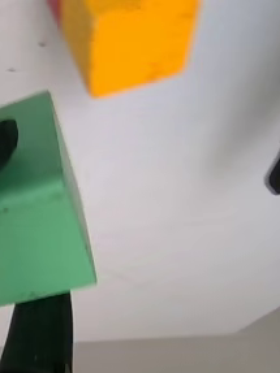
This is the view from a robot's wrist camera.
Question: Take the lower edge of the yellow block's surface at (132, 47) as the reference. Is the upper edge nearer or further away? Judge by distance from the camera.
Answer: nearer

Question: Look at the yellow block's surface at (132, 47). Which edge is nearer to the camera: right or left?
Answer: the left edge

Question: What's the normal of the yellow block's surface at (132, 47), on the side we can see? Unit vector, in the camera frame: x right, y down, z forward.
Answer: x=0.33, y=0.78, z=-0.53

